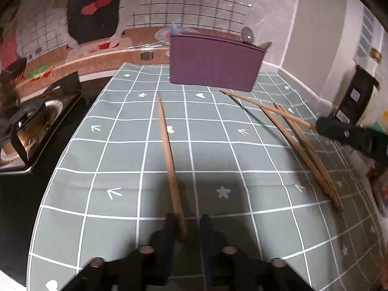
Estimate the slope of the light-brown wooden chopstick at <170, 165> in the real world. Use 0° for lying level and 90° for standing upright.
1 degree
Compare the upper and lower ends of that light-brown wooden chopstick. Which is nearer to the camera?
Lower
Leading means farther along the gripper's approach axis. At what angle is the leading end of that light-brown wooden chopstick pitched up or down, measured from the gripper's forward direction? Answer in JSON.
{"direction": "up", "degrees": 39}
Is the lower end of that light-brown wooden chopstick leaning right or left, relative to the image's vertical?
Right
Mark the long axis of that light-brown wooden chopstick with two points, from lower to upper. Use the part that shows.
<184, 238> and <158, 92>
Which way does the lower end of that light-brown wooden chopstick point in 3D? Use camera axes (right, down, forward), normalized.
(0.23, 0.68, -0.70)
